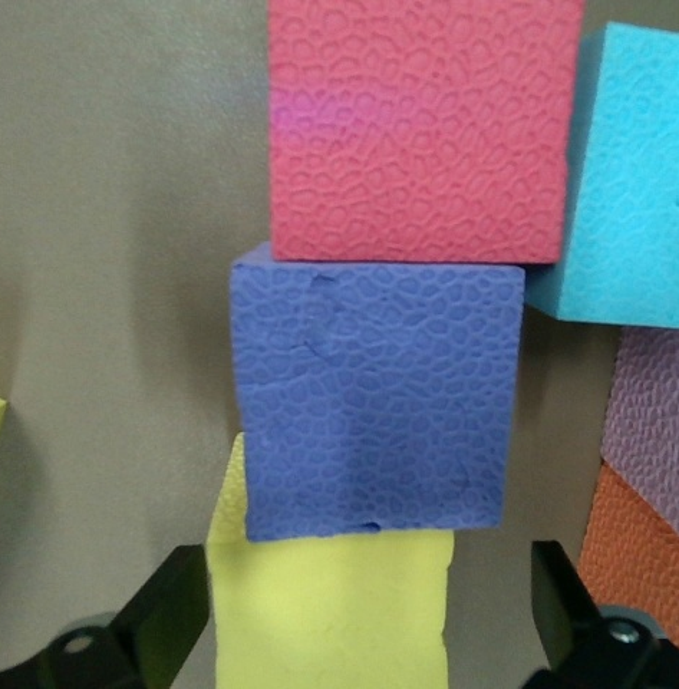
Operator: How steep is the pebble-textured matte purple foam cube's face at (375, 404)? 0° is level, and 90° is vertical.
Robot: 1 deg
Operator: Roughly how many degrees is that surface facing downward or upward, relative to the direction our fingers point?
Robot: down by 9 deg
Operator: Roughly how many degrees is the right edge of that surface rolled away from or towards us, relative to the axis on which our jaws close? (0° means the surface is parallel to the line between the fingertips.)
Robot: away by 9 deg
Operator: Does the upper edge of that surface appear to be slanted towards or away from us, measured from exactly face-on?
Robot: towards
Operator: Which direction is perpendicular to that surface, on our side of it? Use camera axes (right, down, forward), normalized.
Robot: [0.05, 0.25, -0.97]
